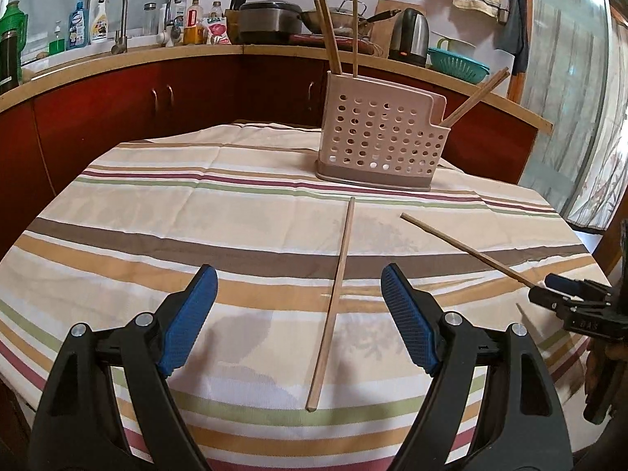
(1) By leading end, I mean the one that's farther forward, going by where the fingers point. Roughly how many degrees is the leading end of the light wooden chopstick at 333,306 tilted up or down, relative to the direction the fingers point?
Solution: 19° up.
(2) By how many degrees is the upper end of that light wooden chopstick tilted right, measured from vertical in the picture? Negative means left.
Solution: 11
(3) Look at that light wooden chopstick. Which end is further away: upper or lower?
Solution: The upper end.
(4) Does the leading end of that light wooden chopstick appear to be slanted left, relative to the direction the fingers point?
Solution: No.
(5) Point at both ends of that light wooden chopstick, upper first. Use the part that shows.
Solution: 351,197 and 309,411
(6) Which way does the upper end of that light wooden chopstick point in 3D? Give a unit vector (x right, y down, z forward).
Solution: x=0.20, y=-0.64, z=0.74
